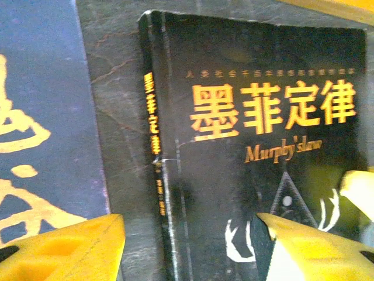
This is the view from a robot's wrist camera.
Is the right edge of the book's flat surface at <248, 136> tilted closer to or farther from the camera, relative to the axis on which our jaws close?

Farther

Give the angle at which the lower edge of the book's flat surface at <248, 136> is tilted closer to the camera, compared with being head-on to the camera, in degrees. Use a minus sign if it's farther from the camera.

-3

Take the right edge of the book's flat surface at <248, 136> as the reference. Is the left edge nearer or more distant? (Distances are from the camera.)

Nearer

